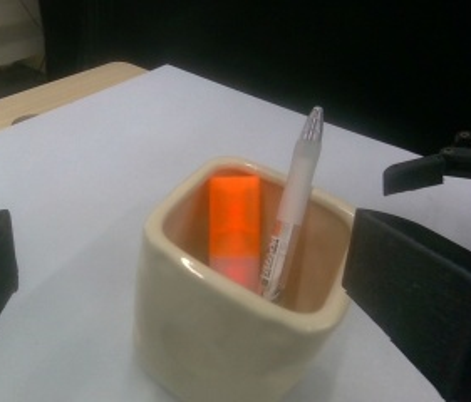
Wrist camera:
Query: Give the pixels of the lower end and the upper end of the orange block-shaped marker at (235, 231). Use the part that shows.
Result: (237, 290) and (232, 173)
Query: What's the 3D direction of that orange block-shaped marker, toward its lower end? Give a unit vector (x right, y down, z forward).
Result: (0.05, 1.00, 0.05)
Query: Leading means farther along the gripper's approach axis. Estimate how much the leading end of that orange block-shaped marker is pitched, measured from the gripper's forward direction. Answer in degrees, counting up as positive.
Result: 74
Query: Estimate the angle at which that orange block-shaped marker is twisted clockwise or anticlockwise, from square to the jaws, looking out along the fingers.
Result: Anticlockwise by 4 degrees.
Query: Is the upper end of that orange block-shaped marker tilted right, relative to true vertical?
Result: Nope.
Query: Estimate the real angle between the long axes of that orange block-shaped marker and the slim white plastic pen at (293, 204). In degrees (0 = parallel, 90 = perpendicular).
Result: 17 degrees.
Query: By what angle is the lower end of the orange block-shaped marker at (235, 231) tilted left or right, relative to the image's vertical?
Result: Right by 3 degrees.
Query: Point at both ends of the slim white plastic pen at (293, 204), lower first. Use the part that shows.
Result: (266, 298) and (320, 106)
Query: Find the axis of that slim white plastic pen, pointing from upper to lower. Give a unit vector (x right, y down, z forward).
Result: (-0.24, 0.97, 0.06)
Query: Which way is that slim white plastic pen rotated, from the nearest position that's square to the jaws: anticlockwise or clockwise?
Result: Clockwise.
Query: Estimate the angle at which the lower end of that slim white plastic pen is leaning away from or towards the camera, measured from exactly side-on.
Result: Away by 2 degrees.
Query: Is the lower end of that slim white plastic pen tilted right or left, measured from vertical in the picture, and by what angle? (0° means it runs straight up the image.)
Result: Left by 16 degrees.
